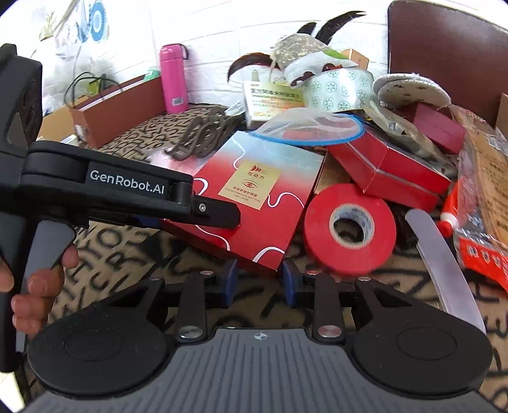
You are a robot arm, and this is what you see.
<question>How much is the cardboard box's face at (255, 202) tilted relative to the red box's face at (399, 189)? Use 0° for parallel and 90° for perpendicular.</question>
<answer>75 degrees</answer>
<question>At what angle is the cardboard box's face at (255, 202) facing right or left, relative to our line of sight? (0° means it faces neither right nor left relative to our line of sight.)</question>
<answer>Right by 6 degrees</answer>
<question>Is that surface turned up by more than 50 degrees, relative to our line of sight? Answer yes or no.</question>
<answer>No</answer>
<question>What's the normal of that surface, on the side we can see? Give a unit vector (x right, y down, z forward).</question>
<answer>x=0.08, y=-0.63, z=-0.77</answer>
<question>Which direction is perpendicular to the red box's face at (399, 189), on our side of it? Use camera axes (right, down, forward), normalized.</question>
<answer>x=0.08, y=0.59, z=-0.80</answer>
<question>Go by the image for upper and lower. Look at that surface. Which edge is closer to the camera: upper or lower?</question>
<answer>Upper</answer>
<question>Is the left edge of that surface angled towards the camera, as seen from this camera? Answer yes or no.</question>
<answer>Yes</answer>
